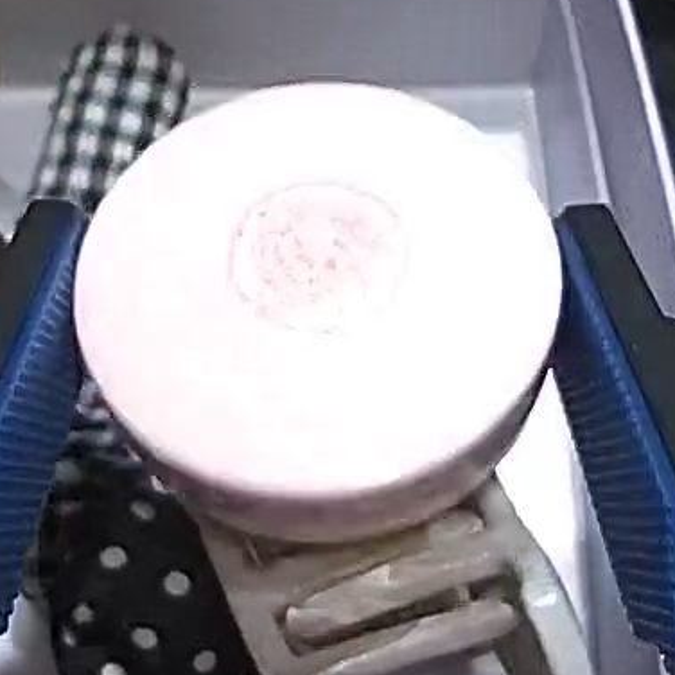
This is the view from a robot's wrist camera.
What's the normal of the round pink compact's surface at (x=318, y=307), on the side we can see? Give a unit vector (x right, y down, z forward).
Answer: (-0.05, -0.37, -0.93)
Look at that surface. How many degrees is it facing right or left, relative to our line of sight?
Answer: 4° left
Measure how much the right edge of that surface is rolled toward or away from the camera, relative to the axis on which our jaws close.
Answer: 4° toward the camera
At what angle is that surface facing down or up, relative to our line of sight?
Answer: 23° up
